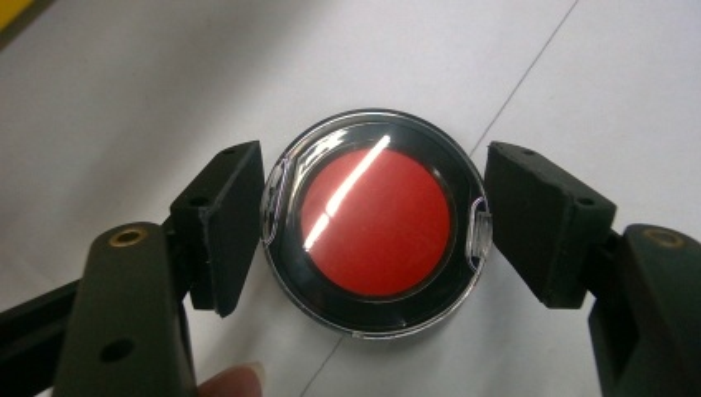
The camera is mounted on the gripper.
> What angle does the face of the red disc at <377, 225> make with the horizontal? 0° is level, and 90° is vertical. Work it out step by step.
Normal (right, down, forward): x=-0.01, y=-0.21, z=-0.98
Up: x=0.01, y=-0.23, z=-0.97
Result: 1°
